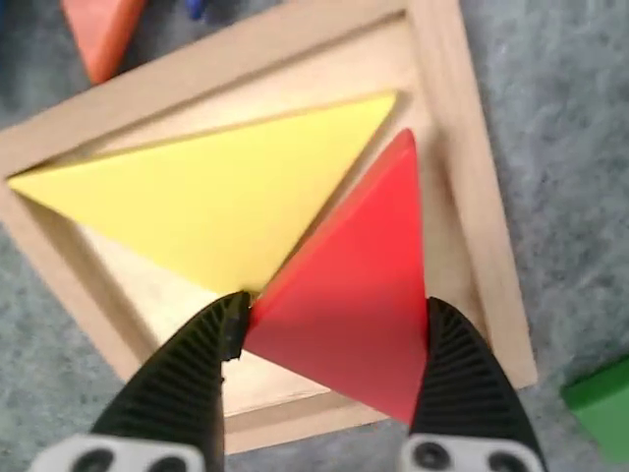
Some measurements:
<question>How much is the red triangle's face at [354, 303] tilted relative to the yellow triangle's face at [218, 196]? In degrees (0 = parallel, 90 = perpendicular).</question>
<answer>2°.</answer>
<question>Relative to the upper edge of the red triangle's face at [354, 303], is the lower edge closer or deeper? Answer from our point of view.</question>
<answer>Deeper.</answer>
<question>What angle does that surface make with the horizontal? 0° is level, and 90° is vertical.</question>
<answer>6°.</answer>
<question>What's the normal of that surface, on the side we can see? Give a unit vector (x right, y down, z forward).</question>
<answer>x=-0.04, y=0.53, z=-0.85</answer>
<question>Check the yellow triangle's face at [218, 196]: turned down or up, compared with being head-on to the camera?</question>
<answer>Down.</answer>
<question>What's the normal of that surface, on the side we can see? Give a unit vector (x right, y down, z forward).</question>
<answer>x=-0.03, y=0.51, z=-0.86</answer>
